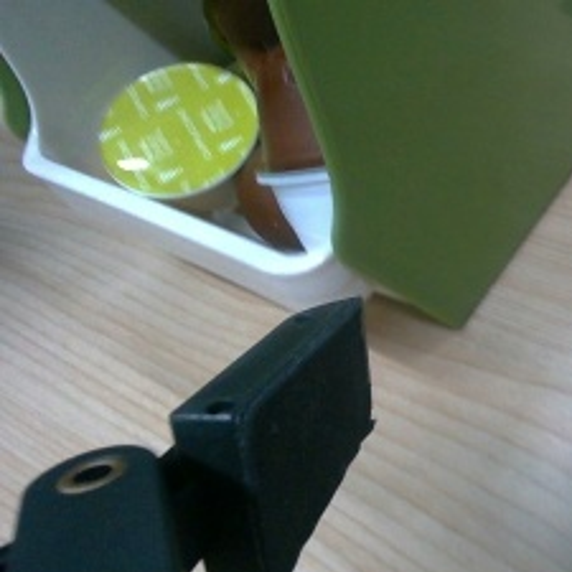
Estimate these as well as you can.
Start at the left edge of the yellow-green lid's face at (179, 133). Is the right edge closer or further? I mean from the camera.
Closer.
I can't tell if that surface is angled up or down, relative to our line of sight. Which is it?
Up.
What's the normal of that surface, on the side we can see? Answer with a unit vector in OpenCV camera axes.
[-0.34, -0.32, -0.88]
